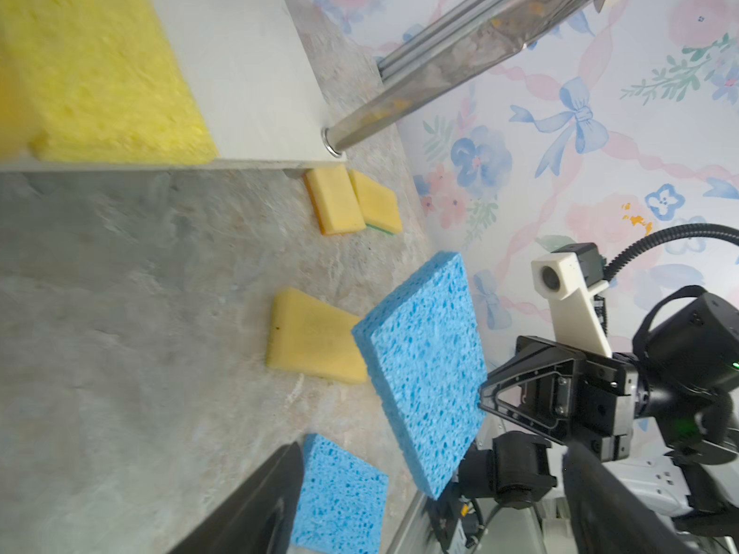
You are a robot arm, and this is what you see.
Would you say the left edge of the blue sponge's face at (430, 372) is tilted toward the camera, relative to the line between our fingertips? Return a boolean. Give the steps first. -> Normal (right, down, forward): x=0.62, y=0.10, z=-0.77
Line between the fingertips: x=0.98, y=0.00, z=-0.18
Result: True
